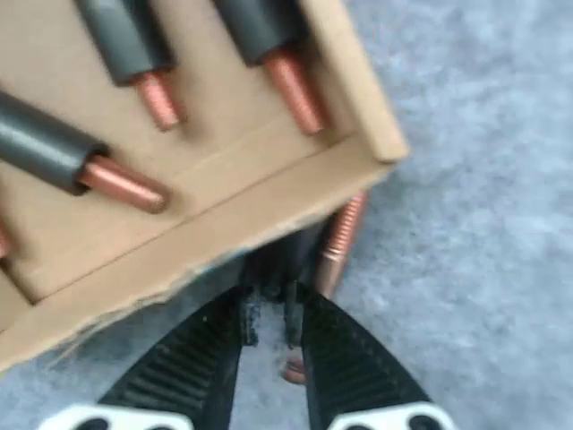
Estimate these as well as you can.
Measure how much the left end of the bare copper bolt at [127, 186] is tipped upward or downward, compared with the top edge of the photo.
upward by 24 degrees
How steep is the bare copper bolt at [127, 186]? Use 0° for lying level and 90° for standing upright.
4 degrees
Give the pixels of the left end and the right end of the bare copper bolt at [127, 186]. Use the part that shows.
[84, 167] and [167, 204]
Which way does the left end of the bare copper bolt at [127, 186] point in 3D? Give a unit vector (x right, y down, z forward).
[-0.89, -0.42, -0.19]
